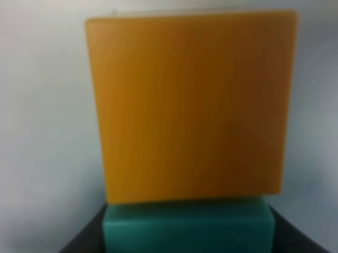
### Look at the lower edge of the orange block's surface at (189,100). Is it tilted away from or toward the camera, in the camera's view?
away

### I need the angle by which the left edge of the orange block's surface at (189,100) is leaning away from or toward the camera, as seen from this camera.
toward by 5 degrees

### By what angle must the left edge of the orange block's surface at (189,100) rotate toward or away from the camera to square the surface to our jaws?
0 degrees

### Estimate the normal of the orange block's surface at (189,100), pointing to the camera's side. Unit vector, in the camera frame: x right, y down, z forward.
x=0.01, y=0.38, z=-0.93

